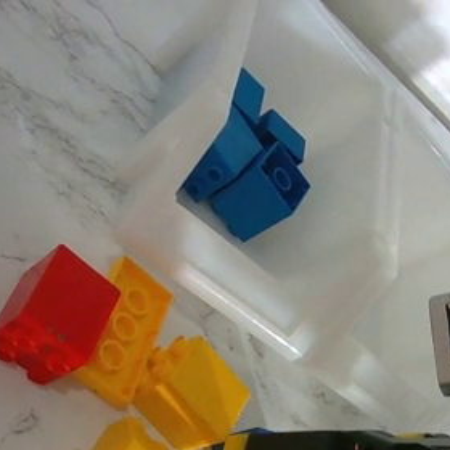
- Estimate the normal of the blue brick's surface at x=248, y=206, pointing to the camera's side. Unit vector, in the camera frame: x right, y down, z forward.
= (-0.37, 0.57, -0.74)
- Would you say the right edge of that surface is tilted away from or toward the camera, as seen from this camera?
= Toward the camera.
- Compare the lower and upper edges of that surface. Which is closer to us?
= The upper edge.
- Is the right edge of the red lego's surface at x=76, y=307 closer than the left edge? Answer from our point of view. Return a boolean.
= False
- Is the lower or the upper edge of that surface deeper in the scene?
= The upper edge.
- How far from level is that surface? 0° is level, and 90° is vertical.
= 0 degrees.
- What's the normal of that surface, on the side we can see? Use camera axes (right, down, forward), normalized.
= (0.68, -0.42, -0.60)
